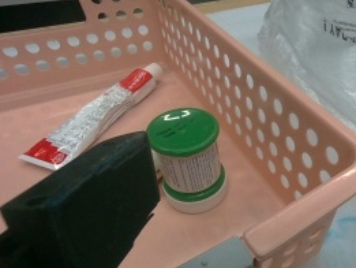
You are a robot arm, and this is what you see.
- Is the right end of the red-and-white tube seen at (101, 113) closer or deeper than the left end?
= Deeper.
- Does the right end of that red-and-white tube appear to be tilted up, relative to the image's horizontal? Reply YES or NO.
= YES
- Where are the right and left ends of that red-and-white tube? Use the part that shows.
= (159, 66) and (34, 168)
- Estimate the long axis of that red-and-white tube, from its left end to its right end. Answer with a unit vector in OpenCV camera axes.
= [0.54, -0.65, 0.54]
